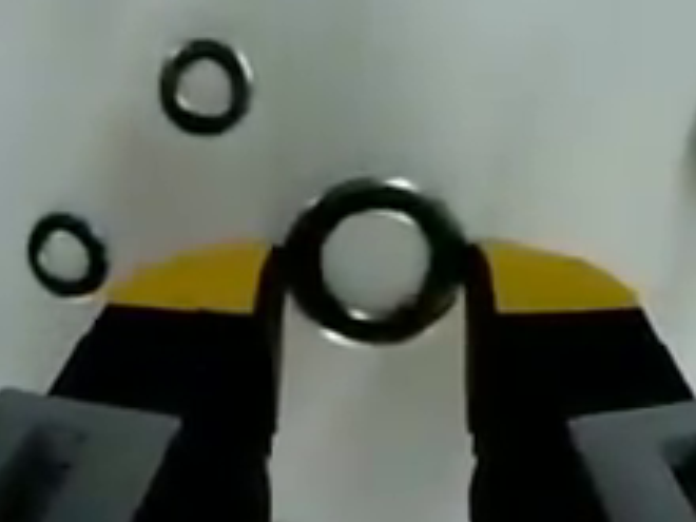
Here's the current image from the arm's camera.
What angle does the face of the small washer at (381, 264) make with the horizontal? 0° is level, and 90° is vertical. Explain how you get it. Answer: Normal (right, down, forward): (-0.01, 0.24, -0.97)
Up: (-0.02, 0.25, -0.97)
Result: 0 degrees
